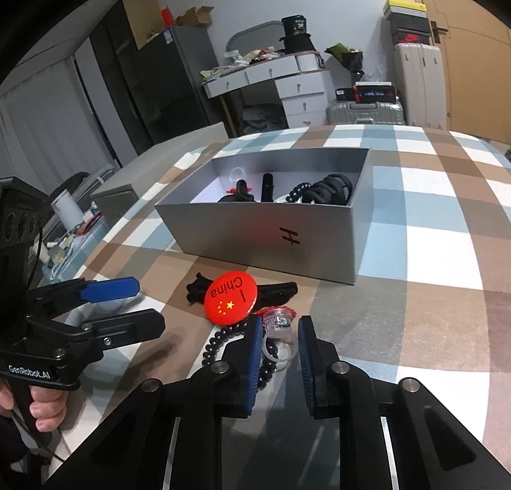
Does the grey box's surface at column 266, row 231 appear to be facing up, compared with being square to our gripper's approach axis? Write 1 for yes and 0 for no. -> 0
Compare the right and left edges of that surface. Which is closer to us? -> right
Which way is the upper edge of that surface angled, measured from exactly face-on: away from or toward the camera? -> toward
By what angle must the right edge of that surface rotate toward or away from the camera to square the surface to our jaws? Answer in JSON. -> {"turn": "away", "degrees": 24}
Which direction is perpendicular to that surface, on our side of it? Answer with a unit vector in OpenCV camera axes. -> [-0.48, 0.67, -0.57]
